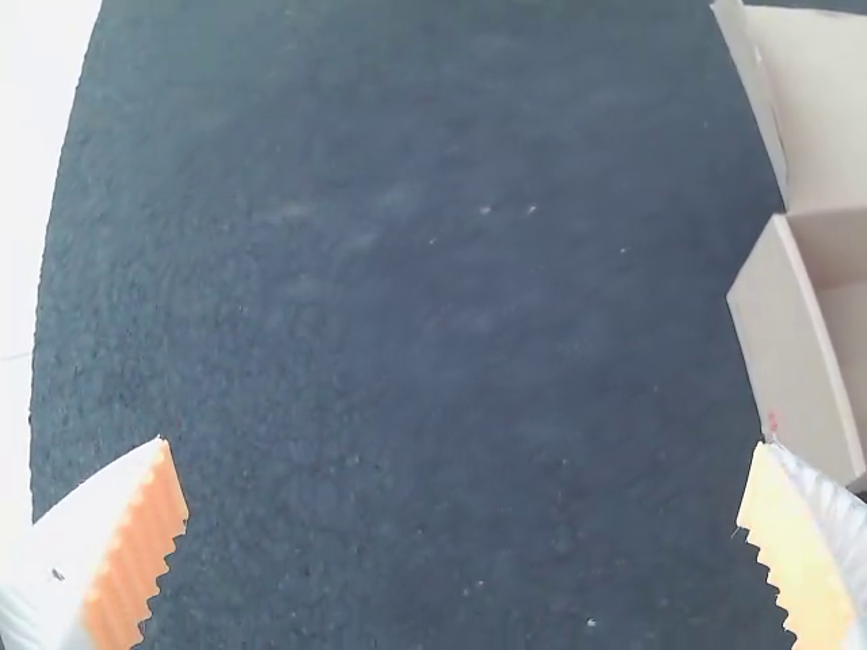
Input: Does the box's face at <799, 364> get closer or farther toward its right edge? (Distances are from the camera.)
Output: closer
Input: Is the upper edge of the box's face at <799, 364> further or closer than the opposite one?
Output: closer
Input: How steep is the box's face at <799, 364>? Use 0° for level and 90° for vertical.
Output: 89°
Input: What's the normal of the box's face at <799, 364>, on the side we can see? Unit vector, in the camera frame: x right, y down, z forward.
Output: [-0.98, 0.17, 0.01]
